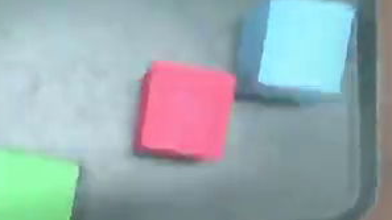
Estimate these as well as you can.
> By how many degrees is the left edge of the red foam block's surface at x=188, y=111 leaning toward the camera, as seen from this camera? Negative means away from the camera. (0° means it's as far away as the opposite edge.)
12
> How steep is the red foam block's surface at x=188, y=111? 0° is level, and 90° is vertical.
1 deg.
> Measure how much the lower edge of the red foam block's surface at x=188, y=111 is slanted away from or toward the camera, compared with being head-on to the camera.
5 deg toward.
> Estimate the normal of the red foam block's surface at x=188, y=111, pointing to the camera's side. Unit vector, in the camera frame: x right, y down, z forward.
[0.22, -0.08, -0.97]
